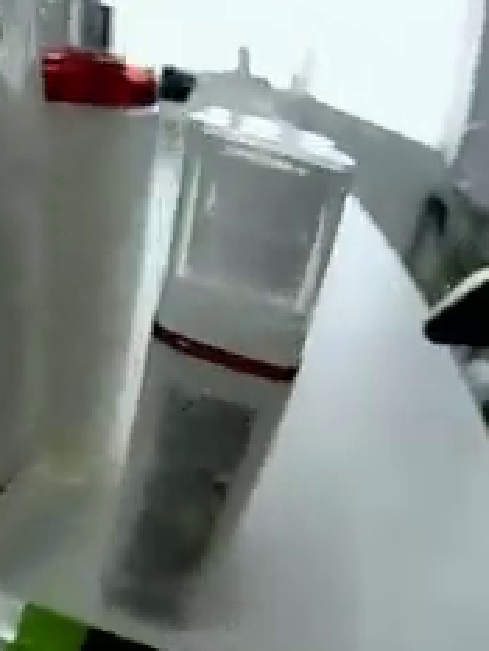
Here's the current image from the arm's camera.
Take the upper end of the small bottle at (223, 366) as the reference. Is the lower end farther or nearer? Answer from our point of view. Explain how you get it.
Ends: lower (145, 612); upper (275, 121)
Axis, upper to lower (right, down, forward): (-0.27, 0.90, 0.35)
Result: farther

